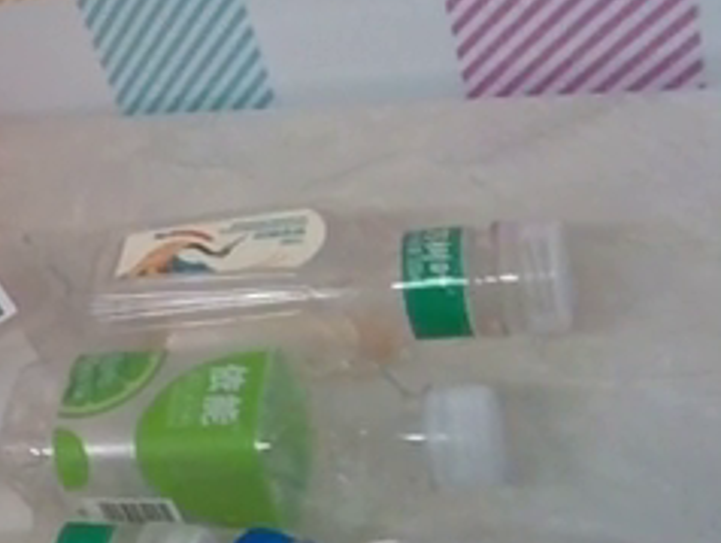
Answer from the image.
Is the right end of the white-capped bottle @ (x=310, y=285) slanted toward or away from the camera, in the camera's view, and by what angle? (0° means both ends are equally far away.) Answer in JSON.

{"direction": "toward", "degrees": 5}

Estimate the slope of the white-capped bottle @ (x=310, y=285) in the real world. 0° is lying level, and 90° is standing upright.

10°

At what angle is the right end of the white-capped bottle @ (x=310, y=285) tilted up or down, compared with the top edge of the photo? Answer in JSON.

{"direction": "none", "degrees": 0}

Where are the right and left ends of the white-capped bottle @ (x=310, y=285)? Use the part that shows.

(x=570, y=285) and (x=85, y=286)

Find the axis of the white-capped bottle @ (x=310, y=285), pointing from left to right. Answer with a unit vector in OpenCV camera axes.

x=1.00, y=-0.01, z=-0.05

